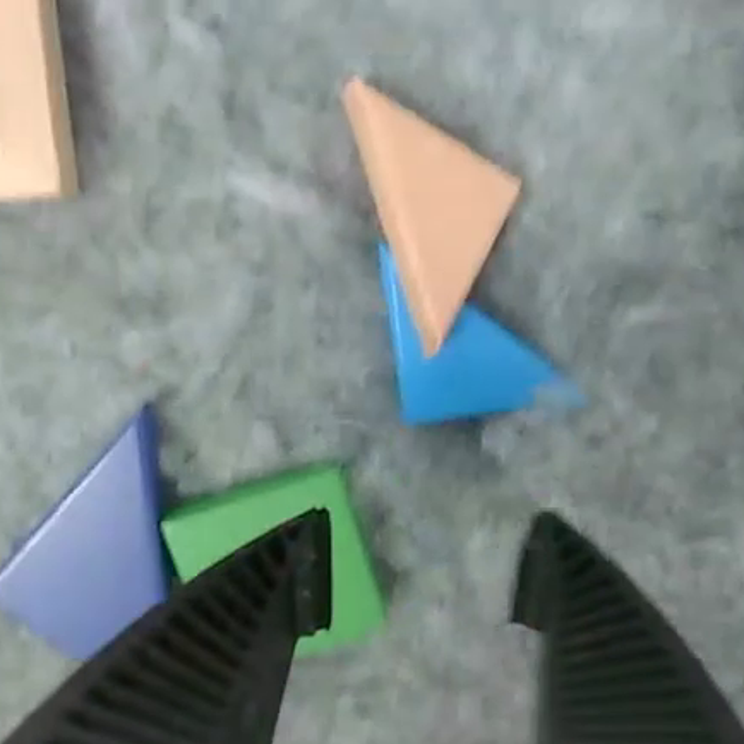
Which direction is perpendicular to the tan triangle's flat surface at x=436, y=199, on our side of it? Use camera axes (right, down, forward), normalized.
(0.00, 0.13, -0.99)
